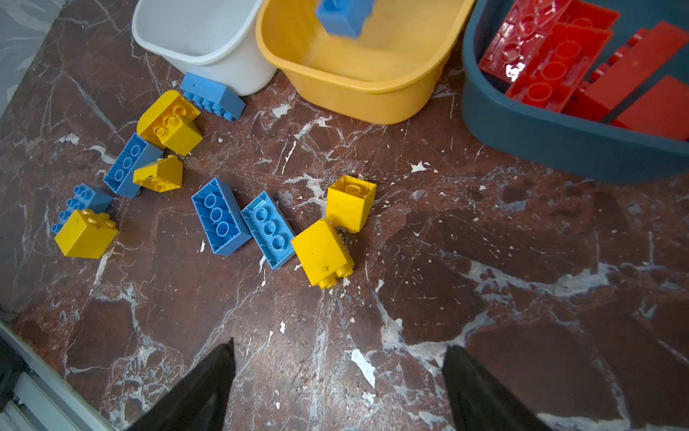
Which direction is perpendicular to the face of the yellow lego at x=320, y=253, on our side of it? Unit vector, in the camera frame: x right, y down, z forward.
x=-0.23, y=-0.23, z=-0.95
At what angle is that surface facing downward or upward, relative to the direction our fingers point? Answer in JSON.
{"direction": "up", "degrees": 41}
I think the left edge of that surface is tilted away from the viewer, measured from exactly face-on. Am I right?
Yes
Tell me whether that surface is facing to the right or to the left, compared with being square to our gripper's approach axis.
Left
